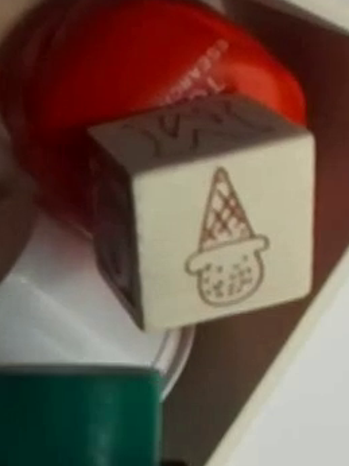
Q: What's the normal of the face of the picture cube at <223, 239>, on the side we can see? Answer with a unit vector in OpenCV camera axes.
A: [0.39, 0.30, -0.87]
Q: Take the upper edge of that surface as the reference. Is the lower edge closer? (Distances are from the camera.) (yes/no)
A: no
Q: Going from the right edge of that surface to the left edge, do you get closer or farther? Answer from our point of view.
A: closer
